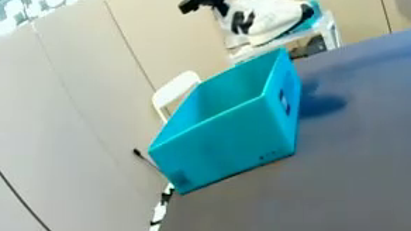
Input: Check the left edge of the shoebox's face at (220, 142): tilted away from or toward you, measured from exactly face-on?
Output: away from me
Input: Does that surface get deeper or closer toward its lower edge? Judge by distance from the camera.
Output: deeper
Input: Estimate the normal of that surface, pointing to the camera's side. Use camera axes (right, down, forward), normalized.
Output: [-0.26, 0.49, -0.83]
